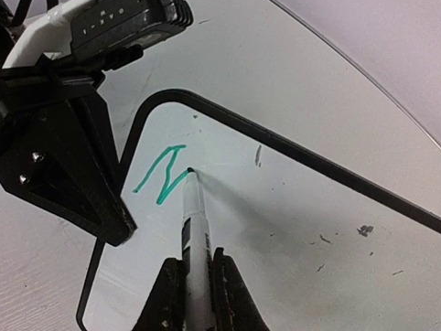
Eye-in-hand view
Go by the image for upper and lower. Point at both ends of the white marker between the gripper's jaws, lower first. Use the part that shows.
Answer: x=200, y=330 and x=192, y=168
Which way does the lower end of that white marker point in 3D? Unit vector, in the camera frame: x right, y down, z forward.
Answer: (0.10, 0.52, -0.85)
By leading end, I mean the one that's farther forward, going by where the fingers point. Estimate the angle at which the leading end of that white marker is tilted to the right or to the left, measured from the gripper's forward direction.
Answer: 2° left.
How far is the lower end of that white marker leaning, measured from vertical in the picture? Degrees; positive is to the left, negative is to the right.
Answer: -3
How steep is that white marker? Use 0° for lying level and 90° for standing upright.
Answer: 27°.
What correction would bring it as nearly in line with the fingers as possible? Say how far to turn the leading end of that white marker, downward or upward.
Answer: Turn it 5° up.
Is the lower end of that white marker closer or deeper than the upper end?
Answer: Closer.
